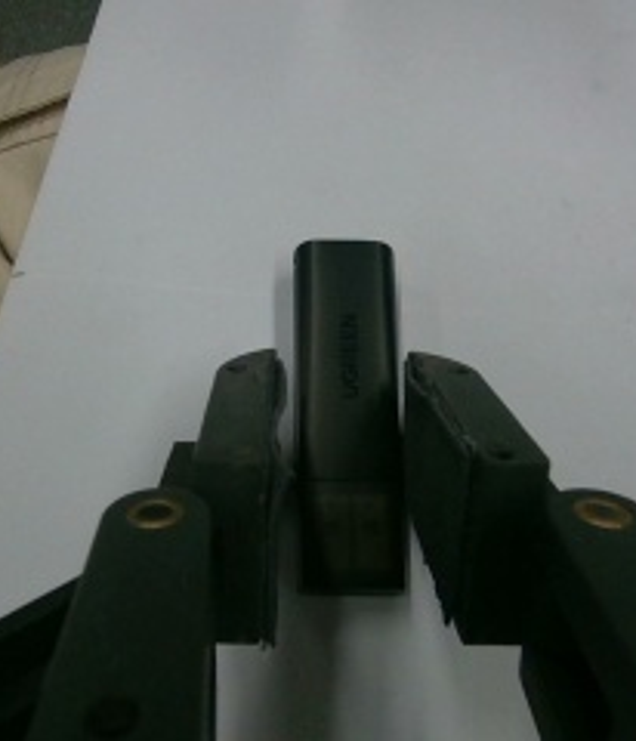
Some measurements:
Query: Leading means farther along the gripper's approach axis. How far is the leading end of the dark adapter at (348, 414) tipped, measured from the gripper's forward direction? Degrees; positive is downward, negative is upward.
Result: -46
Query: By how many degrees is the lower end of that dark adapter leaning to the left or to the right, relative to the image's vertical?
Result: Right by 1°.
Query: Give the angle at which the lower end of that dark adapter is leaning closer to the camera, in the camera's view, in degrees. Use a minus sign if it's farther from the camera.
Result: 24
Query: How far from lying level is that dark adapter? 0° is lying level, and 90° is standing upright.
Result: 2°.
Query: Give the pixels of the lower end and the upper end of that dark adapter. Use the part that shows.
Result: (350, 594) and (346, 240)
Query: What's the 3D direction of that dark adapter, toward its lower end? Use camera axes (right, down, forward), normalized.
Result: (-0.01, 0.90, -0.44)
